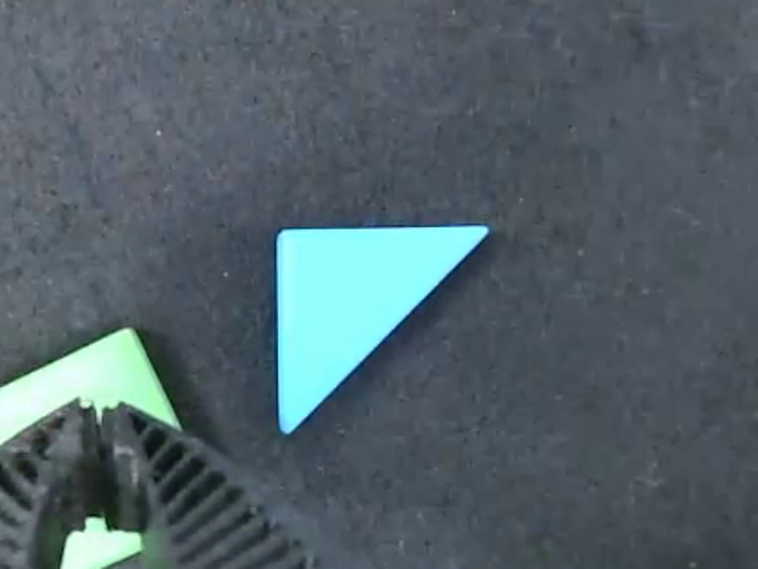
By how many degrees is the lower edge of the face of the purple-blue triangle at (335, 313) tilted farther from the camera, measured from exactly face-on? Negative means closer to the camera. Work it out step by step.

Normal (right, down, forward): x=0.18, y=-0.05, z=-0.98
Result: -1

